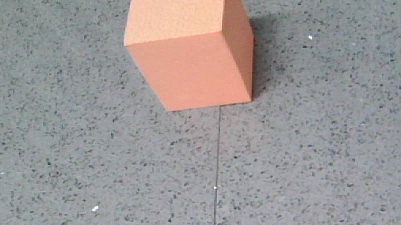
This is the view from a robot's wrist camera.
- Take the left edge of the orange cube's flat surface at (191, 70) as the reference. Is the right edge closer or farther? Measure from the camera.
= Closer.
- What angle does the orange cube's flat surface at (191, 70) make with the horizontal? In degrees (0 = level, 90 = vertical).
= 89 degrees.
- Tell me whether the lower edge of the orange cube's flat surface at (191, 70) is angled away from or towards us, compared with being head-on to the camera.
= Away.
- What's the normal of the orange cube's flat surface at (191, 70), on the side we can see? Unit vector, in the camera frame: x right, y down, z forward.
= x=-0.08, y=0.77, z=-0.63
